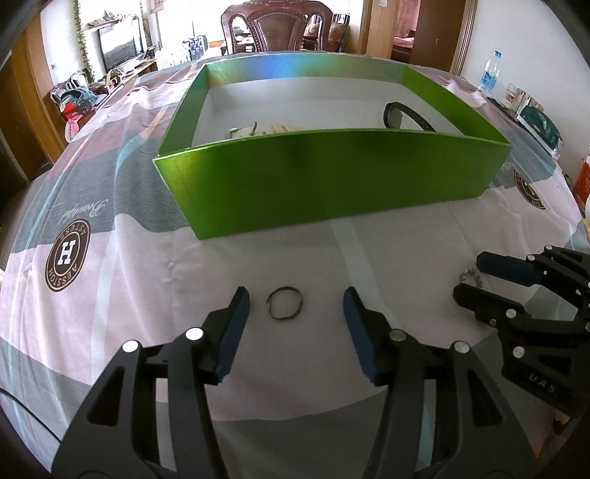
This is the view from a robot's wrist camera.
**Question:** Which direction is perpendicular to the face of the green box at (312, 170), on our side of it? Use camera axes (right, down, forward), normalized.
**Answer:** [0.20, 0.83, -0.51]

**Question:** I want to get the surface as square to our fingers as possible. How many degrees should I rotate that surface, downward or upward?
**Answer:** Turn it up by 41°

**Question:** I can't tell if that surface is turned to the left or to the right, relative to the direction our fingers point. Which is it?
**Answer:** Right

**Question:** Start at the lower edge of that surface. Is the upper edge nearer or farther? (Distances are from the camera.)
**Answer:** Nearer

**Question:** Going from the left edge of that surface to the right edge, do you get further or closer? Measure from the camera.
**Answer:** Further

